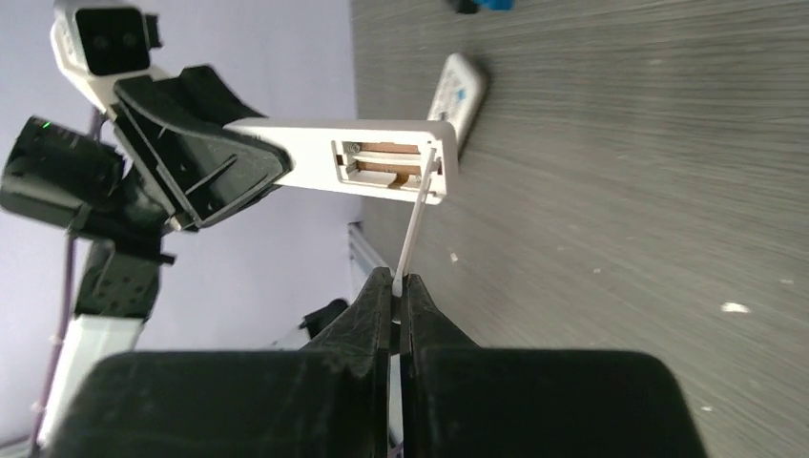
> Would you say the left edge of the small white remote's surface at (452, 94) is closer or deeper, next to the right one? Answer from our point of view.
Deeper
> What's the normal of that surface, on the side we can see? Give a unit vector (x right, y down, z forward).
(-0.89, 0.20, -0.42)
